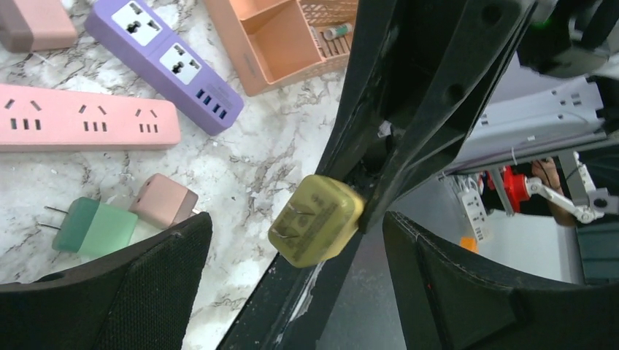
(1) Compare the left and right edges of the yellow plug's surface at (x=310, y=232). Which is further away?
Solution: Left.
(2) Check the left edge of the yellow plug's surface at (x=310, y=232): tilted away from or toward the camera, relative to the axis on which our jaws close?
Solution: Away.
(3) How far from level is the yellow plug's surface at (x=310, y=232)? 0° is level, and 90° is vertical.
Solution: 71°.
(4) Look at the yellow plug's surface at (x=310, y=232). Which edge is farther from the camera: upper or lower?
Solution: Lower.
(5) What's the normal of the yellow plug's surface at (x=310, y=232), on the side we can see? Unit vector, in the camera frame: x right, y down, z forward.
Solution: x=-0.38, y=0.09, z=-0.92
